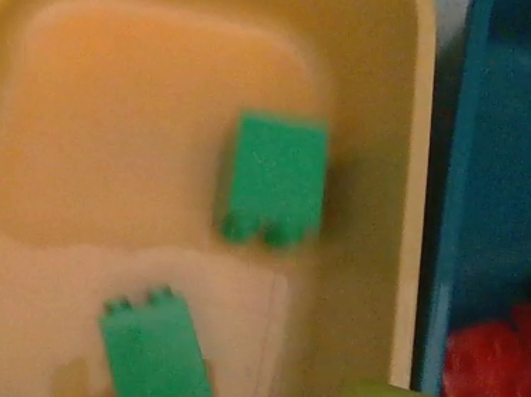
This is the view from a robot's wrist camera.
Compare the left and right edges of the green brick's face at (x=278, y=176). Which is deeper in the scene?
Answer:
Right
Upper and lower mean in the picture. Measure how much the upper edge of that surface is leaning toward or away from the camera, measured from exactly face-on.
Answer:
20° away
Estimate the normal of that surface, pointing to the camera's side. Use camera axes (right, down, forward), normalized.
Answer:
[0.23, -0.29, -0.93]
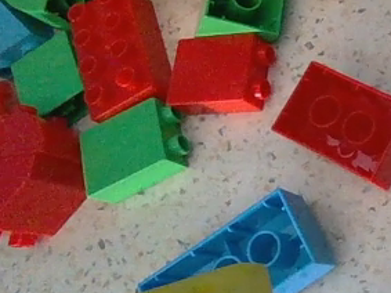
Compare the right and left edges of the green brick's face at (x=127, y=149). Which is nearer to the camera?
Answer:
Right
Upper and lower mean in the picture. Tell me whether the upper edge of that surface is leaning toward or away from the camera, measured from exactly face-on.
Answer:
Away
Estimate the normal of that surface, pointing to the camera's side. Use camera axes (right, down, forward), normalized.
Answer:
[-0.56, -0.26, -0.78]
